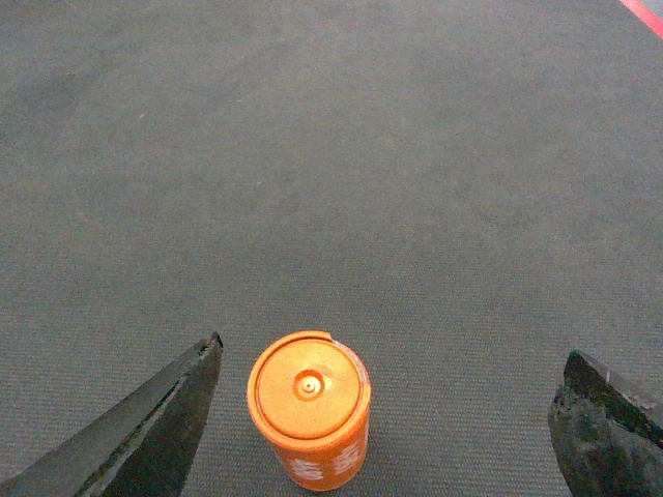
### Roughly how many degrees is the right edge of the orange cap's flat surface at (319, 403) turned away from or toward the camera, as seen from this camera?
3° toward

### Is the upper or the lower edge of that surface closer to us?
Lower

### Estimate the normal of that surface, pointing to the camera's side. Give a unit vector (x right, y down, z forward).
(-0.02, -0.66, -0.75)

